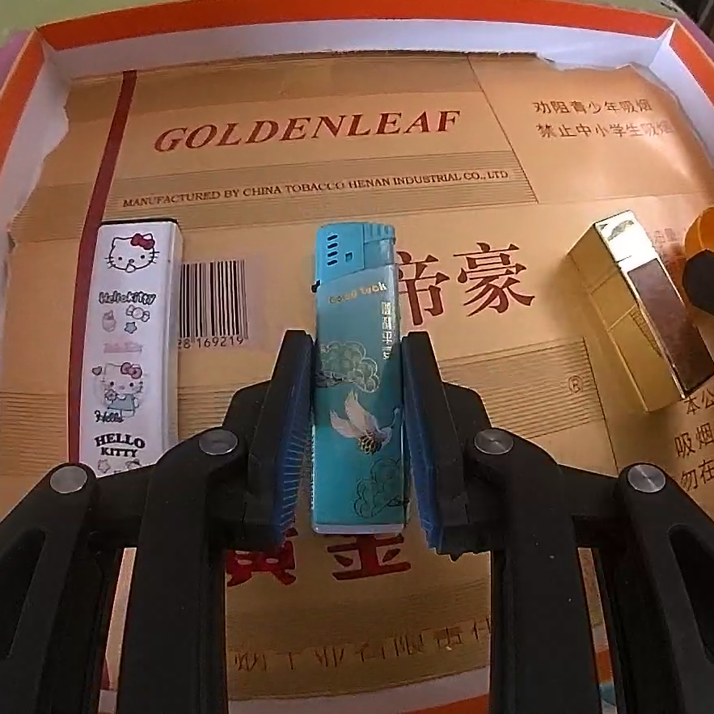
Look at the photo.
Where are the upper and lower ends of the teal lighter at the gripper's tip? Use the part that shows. [353, 222] and [359, 533]
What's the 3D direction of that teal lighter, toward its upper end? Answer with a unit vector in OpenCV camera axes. [-0.02, -0.96, 0.29]
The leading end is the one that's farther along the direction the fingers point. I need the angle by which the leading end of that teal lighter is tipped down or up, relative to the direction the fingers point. 42 degrees up
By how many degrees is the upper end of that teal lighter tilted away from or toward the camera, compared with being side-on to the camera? 16 degrees away
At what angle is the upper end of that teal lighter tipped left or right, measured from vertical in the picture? 1 degree left
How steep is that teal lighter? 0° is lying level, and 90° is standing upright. 2 degrees
